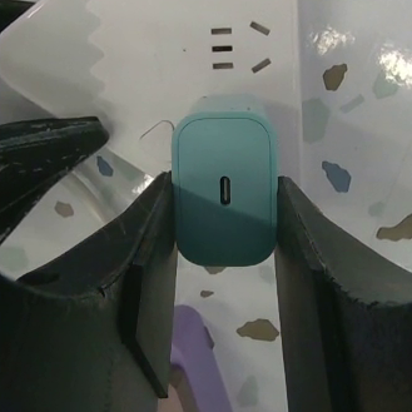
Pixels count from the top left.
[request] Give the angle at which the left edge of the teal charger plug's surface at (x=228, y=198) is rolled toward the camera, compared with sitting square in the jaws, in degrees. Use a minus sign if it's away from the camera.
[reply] 0
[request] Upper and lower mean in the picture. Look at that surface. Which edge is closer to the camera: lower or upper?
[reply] Upper.
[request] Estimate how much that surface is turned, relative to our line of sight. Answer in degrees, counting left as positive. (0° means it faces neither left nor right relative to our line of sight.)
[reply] 1
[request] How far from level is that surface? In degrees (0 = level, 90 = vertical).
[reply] 12 degrees.
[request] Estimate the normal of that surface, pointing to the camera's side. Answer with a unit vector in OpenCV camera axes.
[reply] x=-0.05, y=0.30, z=-0.95
